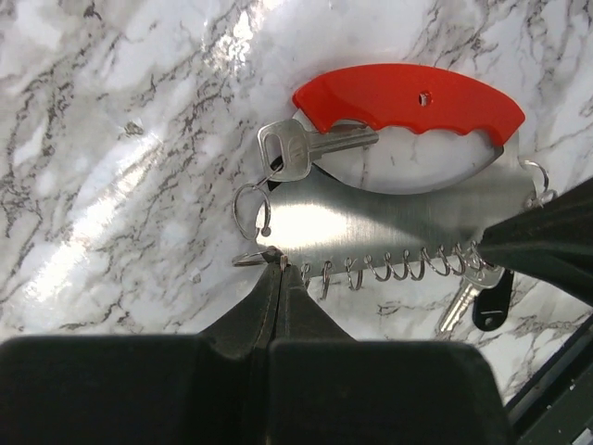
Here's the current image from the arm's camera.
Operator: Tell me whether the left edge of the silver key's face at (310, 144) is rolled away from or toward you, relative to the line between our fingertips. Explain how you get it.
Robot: Normal (right, down, forward): [0.25, 0.11, -0.96]
Line between the fingertips: [1.00, 0.00, -0.01]
Result: Toward
